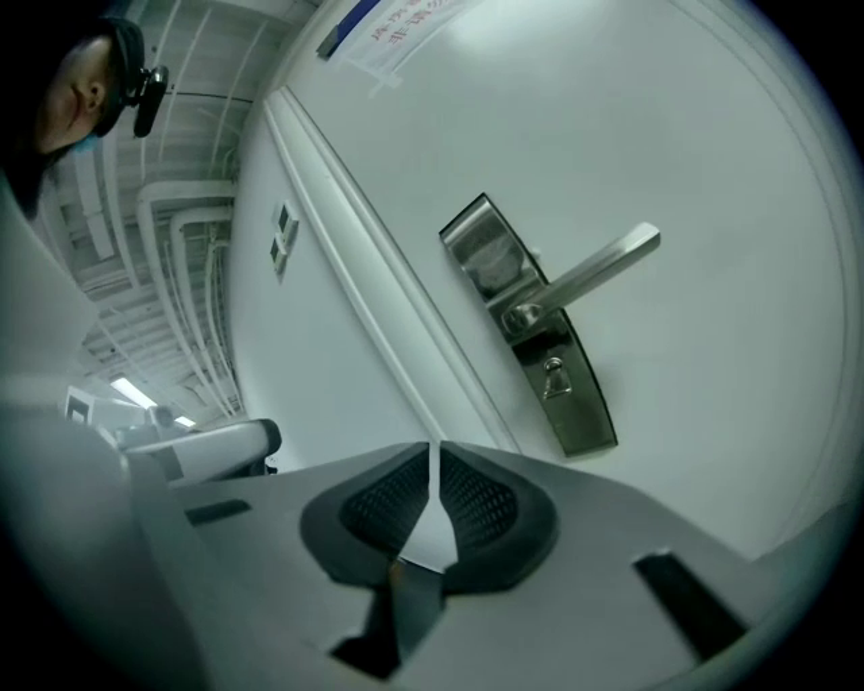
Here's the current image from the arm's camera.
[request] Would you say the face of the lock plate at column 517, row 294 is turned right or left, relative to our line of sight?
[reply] Left
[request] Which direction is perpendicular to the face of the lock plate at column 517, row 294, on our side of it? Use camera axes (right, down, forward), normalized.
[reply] [-0.53, 0.31, -0.79]
